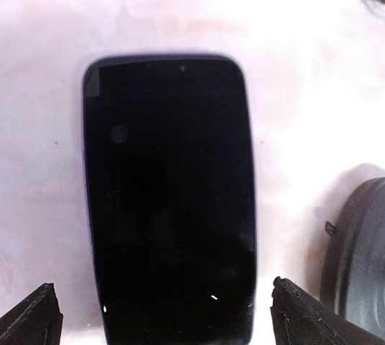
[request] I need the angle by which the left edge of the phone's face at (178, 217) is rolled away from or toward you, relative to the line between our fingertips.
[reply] 4 degrees toward.
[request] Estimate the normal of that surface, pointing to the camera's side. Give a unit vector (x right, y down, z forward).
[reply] [0.18, -0.01, -0.98]
